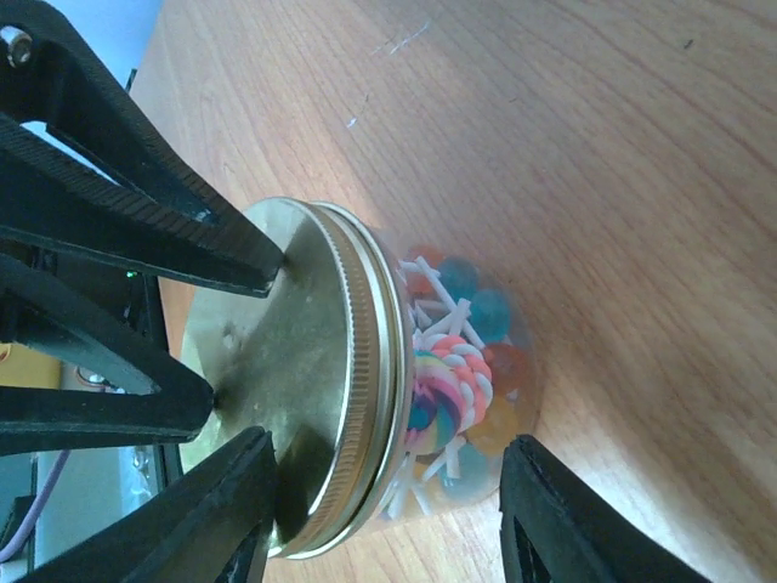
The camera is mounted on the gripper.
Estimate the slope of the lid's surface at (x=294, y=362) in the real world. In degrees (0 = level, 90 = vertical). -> 1°
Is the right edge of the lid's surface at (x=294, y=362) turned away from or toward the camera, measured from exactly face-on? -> toward
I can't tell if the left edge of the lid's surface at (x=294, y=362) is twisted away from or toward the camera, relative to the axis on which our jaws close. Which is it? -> away
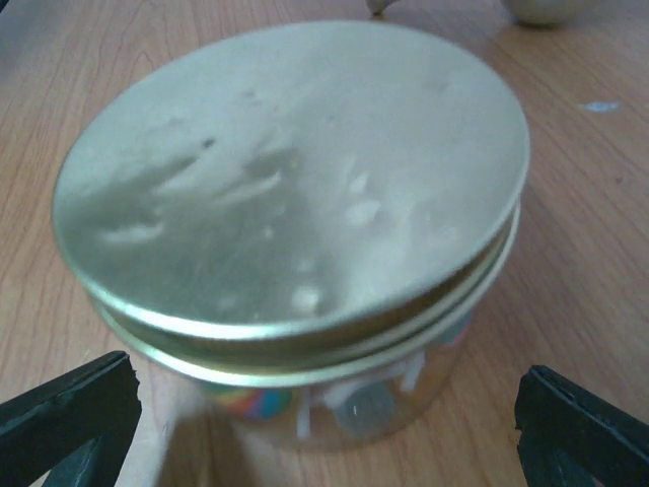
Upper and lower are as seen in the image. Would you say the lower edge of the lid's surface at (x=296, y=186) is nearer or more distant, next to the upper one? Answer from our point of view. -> nearer
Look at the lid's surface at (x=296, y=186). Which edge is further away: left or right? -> left
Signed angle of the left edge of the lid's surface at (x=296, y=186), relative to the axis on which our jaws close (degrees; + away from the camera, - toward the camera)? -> 6
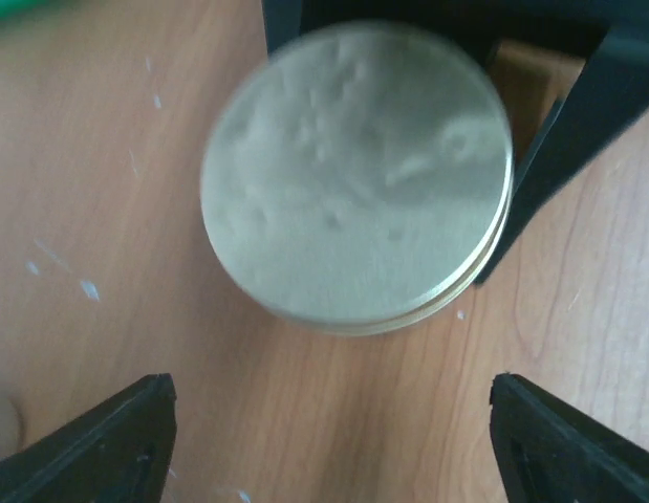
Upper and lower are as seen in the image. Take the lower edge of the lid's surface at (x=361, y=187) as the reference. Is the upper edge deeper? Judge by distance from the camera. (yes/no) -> yes
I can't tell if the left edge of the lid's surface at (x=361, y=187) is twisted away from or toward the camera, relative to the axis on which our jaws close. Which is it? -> away
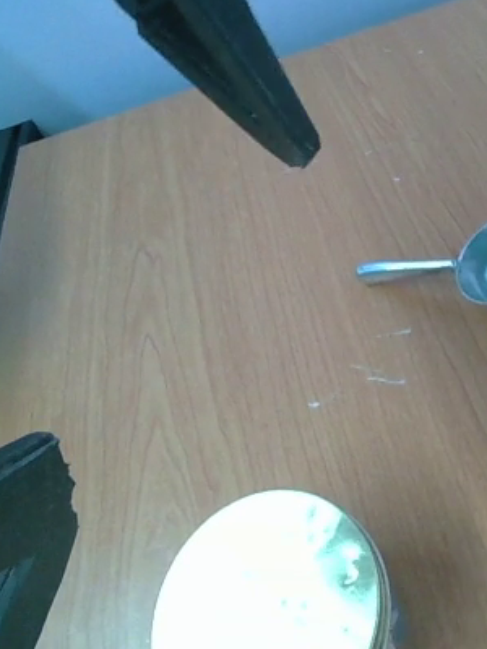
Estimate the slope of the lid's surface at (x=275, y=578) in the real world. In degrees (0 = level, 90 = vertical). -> 1°
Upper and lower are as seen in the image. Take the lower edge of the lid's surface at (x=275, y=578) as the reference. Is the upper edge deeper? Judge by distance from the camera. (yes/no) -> yes
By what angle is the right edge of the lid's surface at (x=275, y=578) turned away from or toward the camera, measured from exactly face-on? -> toward by 20°
